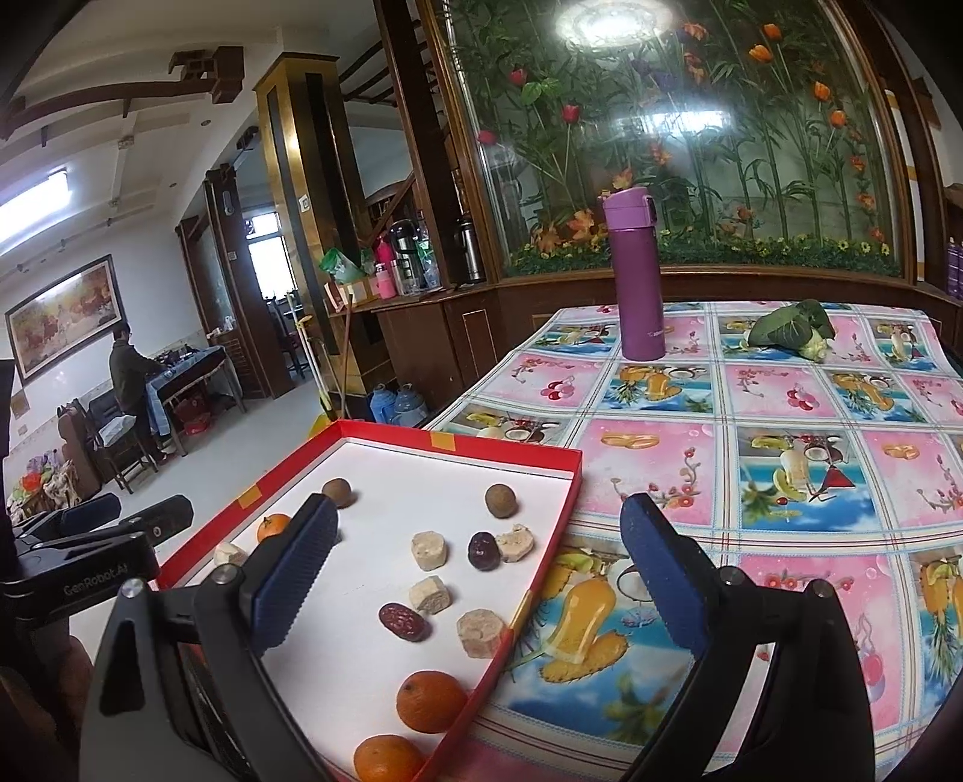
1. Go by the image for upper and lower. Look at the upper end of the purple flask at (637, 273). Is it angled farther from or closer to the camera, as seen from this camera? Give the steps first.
Ends: upper (626, 187); lower (641, 360)
Axis, lower to upper (right, down, forward): (-0.19, -0.88, -0.43)
Result: closer to the camera
